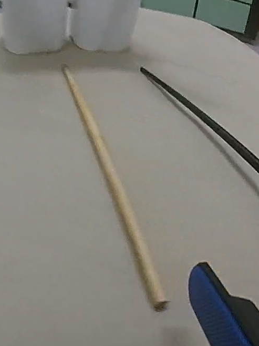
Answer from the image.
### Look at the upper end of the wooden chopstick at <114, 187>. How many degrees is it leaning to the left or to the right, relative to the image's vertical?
21° left.

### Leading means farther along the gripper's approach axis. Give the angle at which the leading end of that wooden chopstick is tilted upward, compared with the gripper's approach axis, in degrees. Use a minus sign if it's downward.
32

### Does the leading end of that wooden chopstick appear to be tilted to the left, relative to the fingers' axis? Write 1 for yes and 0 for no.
1

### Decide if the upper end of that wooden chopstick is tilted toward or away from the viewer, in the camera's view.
Away.

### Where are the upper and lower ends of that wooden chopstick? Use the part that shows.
<65, 64> and <161, 310>

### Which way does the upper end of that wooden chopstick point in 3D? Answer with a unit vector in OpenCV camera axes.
[-0.31, -0.69, 0.65]

